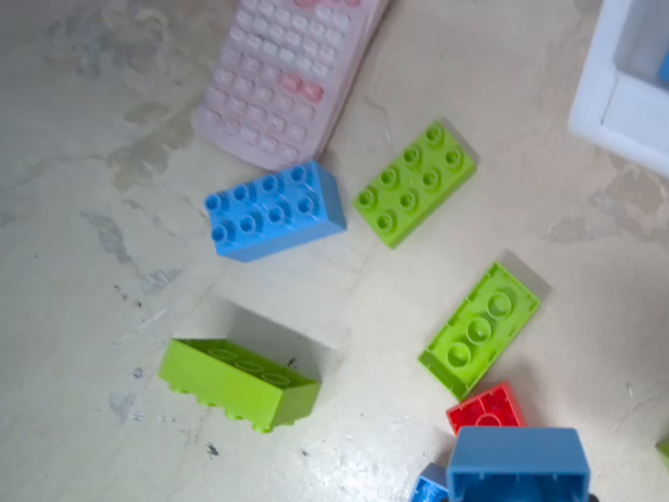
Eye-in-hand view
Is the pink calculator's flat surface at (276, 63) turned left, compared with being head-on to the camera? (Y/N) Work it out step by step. Normal (right, down, forward): [-0.49, -0.14, -0.86]
Result: Y
